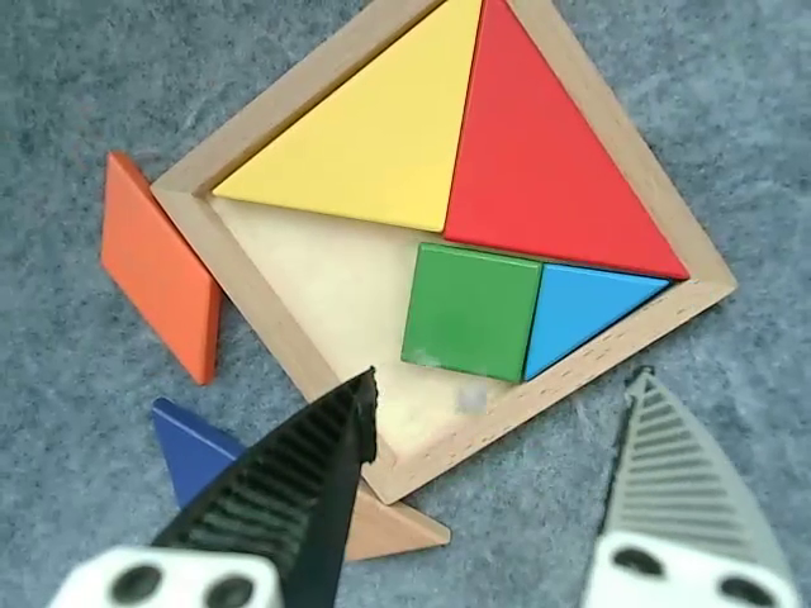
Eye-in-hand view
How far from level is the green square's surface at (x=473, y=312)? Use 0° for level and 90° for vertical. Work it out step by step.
Normal (right, down, forward): [-0.12, 0.16, -0.98]
Up: [-0.12, 0.15, -0.98]
Result: 0°
